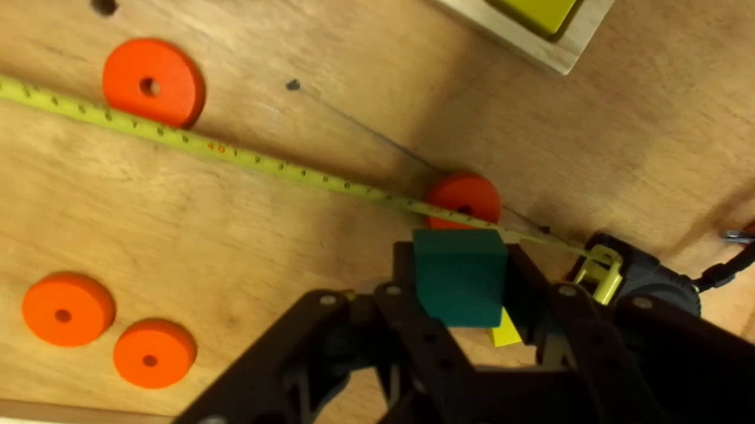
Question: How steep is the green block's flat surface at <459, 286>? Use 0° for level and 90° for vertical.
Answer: 5°.

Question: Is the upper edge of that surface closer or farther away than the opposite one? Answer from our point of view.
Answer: Closer.

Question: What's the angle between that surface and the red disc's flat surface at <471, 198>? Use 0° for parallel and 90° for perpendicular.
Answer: 6°.

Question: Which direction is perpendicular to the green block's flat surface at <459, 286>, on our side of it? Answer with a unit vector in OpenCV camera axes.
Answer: (0.02, 0.35, -0.94)

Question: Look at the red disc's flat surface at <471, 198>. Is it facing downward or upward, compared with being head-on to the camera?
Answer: Downward.

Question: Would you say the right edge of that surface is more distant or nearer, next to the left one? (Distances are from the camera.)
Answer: More distant.

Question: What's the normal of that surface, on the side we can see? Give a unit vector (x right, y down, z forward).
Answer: (0.12, 0.32, -0.94)

